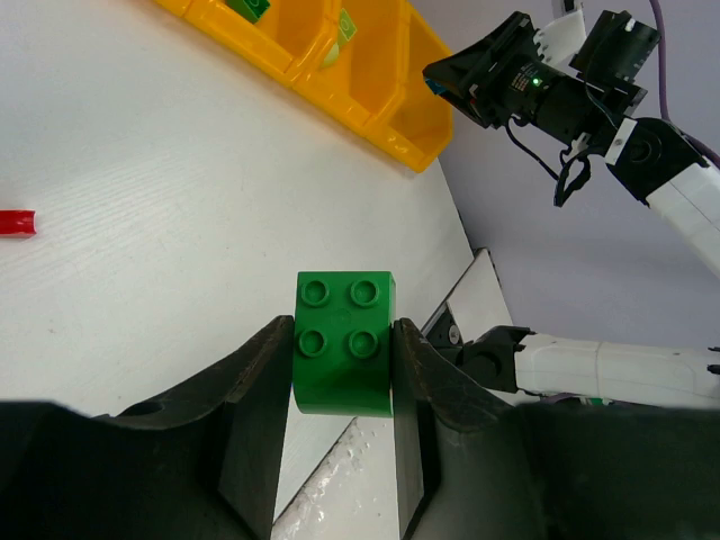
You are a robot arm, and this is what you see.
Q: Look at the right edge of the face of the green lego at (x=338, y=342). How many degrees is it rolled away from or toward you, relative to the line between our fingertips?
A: 5 degrees toward
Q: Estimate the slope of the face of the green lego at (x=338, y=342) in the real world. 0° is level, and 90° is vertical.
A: 53 degrees
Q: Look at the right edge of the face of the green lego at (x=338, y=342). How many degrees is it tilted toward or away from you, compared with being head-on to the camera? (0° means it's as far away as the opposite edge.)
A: 7 degrees toward
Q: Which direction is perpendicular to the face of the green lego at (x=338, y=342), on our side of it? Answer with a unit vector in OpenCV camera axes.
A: x=-0.08, y=-0.19, z=-0.98
